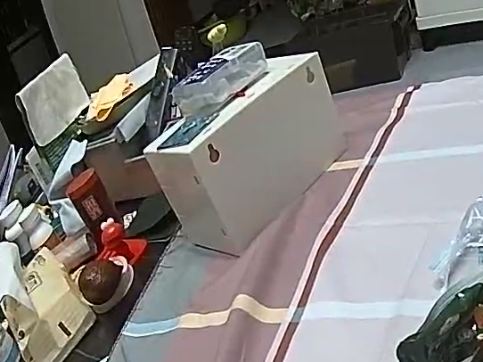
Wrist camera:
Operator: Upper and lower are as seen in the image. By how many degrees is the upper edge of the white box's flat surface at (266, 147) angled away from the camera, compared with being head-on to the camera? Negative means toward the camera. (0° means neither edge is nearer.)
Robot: -2
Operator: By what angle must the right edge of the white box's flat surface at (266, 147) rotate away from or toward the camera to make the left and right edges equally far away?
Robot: Turn it toward the camera by 40 degrees
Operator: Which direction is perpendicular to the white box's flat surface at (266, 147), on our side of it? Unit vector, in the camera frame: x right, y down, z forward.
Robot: (0.61, 0.06, -0.79)
